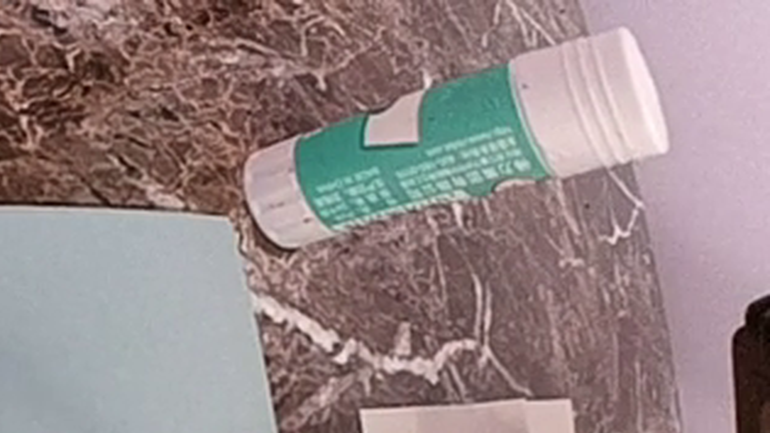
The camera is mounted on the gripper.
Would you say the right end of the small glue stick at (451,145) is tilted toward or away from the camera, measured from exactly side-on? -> toward the camera
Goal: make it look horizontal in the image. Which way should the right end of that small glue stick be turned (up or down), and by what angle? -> turn it 18 degrees down
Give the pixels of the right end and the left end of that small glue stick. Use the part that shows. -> (654,85) and (254,215)
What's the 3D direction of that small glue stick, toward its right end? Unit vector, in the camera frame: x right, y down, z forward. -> x=0.84, y=-0.28, z=-0.46
